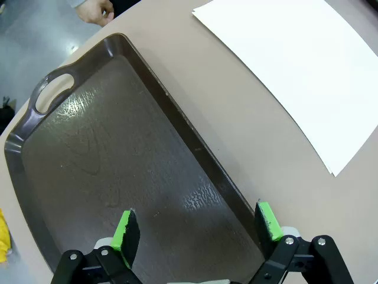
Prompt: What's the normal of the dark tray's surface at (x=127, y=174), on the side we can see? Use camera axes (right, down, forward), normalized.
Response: [-0.15, -0.16, -0.98]

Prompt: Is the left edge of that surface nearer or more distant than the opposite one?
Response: more distant

